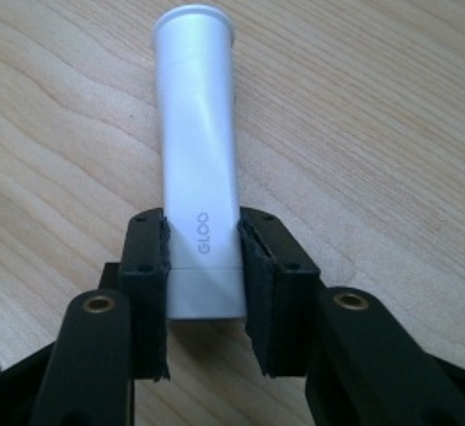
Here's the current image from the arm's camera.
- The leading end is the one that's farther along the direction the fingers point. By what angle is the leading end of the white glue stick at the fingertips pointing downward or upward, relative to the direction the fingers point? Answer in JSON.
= {"direction": "up", "degrees": 63}
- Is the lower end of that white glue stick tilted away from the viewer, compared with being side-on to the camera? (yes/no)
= No.
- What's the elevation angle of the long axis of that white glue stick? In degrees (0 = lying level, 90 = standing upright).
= 10°.
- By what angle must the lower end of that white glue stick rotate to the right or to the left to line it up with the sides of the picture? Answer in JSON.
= {"turn": "left", "degrees": 2}
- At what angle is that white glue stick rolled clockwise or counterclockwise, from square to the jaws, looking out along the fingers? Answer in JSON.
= {"direction": "CCW", "degrees": 2}
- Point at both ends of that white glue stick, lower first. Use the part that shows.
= x=205, y=318 and x=194, y=5
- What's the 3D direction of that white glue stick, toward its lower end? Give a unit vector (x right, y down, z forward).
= x=0.05, y=0.99, z=-0.15
